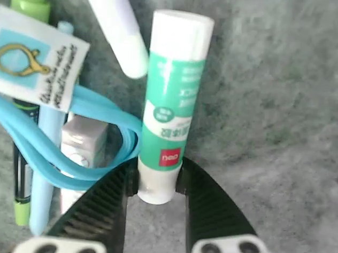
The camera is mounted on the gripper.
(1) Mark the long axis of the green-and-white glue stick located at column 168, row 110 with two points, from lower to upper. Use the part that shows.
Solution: column 153, row 204 and column 184, row 11
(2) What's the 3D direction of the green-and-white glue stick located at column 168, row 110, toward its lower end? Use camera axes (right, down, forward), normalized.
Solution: x=-0.14, y=0.84, z=0.53
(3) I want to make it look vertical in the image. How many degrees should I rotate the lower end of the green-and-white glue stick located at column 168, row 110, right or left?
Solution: turn it right by 9 degrees
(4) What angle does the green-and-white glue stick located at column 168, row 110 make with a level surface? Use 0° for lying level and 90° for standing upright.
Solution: 0 degrees
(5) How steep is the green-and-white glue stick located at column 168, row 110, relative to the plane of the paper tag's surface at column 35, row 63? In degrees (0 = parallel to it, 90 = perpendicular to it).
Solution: 39 degrees
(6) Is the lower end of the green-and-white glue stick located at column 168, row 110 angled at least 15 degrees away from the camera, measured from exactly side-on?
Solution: yes
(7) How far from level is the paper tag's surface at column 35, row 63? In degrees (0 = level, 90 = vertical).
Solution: 51 degrees
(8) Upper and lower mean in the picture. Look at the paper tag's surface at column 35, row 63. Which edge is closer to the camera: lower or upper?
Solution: lower
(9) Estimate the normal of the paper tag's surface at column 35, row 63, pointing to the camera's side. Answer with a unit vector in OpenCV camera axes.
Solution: x=0.48, y=-0.12, z=-0.87
